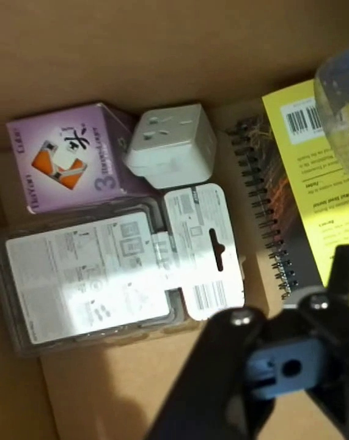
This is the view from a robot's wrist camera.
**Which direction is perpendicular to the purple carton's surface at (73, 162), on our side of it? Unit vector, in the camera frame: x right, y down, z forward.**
(-0.40, 0.08, -0.91)

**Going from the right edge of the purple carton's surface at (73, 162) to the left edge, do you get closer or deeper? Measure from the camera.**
deeper

